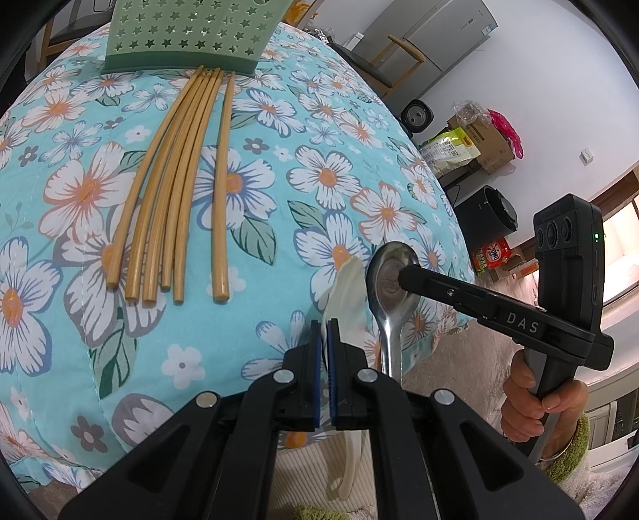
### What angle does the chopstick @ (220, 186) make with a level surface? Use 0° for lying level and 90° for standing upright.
0 degrees

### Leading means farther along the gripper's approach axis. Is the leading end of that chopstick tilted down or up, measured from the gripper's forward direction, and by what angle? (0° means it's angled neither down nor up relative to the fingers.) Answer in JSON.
{"direction": "up", "degrees": 54}

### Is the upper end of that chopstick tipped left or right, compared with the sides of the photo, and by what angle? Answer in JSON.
{"direction": "right", "degrees": 3}

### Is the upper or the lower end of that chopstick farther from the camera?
upper

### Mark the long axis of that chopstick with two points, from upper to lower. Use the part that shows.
(233, 72) and (222, 302)

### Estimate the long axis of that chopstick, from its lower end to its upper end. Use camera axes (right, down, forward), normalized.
[-0.20, -0.90, 0.38]

